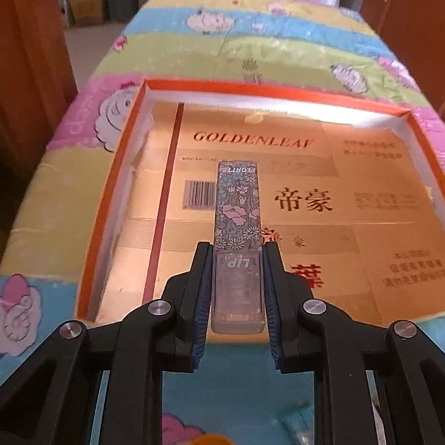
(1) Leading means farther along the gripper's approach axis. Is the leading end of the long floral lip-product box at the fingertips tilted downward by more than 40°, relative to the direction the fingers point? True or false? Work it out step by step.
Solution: Ends: upper column 238, row 161; lower column 239, row 334
Axis, lower to upper (right, down, forward): [0.03, -0.83, 0.56]
Fingers: [0.05, -0.42, 0.91]
Result: false
